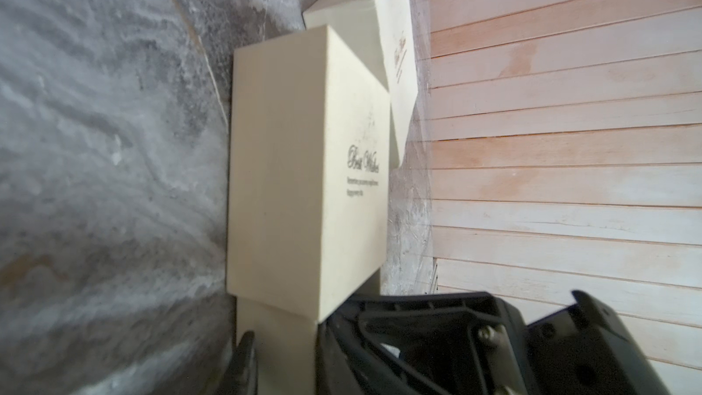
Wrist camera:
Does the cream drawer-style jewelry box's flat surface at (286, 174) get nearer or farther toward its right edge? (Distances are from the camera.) nearer
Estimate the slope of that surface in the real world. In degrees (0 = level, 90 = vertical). 89°
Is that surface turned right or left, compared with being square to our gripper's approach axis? left
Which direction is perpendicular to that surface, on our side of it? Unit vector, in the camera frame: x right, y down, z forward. x=-0.32, y=0.04, z=-0.95
